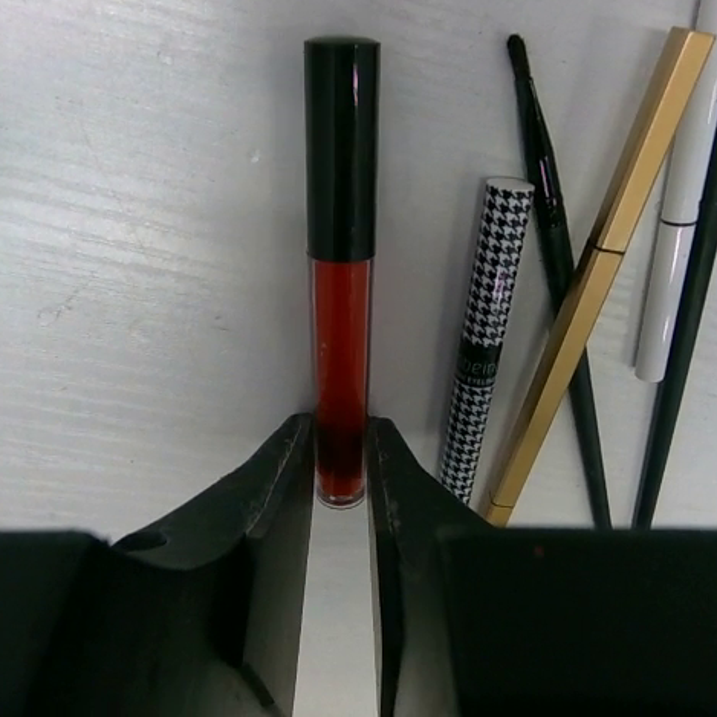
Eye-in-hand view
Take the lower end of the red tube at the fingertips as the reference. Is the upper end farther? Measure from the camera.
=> No.
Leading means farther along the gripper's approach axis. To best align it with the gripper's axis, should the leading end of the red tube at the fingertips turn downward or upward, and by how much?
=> Turn it 72 degrees down.
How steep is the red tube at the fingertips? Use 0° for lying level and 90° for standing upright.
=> 3 degrees.
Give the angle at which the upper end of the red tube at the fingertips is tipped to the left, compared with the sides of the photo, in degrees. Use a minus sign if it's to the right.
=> 0
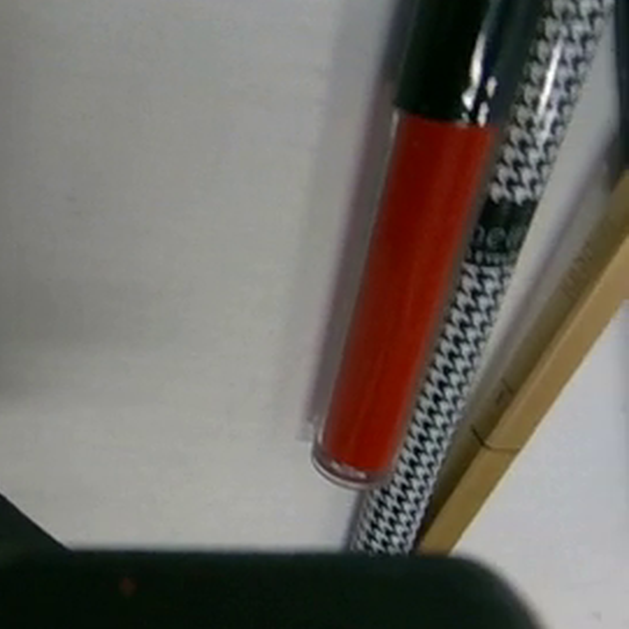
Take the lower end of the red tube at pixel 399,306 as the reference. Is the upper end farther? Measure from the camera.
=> No.
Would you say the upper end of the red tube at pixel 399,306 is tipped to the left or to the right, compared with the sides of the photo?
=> Right.
